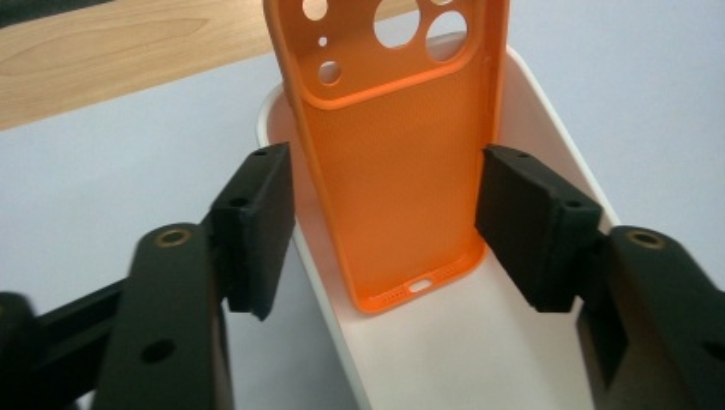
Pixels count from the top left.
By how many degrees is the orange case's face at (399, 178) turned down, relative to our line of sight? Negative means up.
34

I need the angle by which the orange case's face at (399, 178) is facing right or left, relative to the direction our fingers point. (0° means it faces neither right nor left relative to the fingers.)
right by 20 degrees

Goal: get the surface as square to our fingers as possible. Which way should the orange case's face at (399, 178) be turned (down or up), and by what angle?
turn it up by 20 degrees

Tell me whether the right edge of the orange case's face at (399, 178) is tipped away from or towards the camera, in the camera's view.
away

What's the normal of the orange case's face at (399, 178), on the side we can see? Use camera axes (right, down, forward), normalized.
[0.32, 0.57, -0.75]

